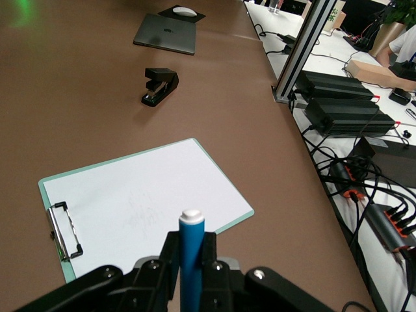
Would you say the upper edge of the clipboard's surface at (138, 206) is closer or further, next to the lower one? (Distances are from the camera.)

further

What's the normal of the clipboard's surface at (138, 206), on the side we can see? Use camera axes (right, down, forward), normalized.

x=0.22, y=-0.70, z=-0.68

